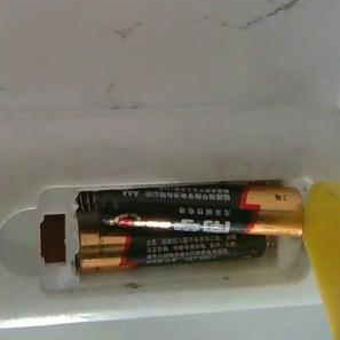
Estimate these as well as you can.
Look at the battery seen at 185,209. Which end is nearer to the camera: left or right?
Left
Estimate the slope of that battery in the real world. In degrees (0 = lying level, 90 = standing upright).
8 degrees
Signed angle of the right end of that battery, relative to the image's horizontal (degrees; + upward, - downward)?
0
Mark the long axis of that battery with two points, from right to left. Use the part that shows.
303,208 and 75,209
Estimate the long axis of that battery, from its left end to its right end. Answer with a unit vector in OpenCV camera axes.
(0.99, -0.02, 0.12)
